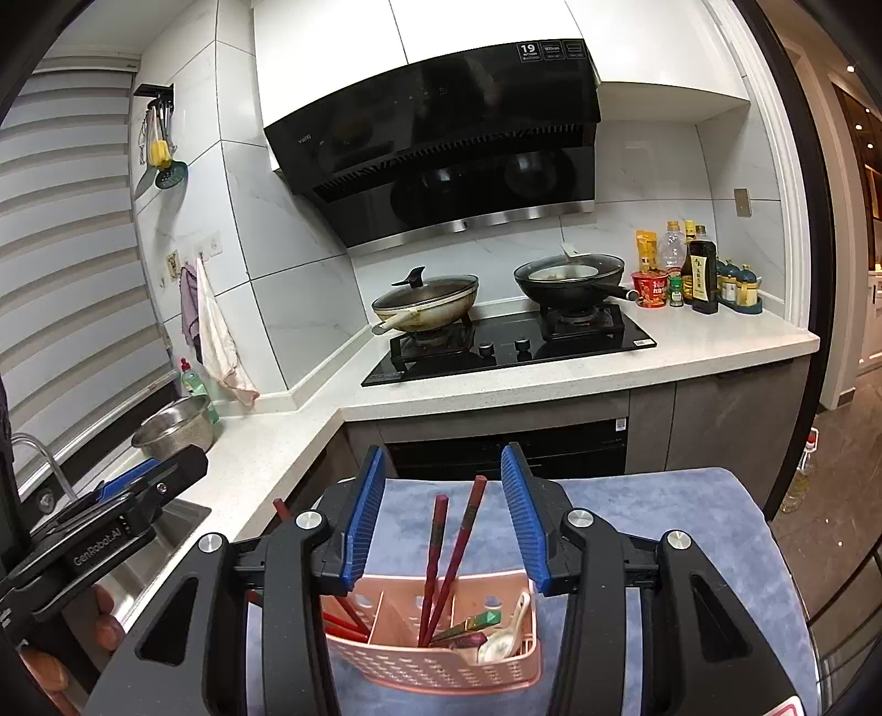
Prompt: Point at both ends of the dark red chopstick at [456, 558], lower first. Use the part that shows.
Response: [427, 638] and [481, 475]

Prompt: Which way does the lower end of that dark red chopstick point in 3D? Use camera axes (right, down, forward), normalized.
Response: [-0.22, 0.97, 0.07]

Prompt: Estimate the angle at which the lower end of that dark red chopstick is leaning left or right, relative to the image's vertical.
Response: 18° left

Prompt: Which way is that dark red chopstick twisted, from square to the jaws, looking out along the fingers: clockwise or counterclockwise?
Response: Clockwise

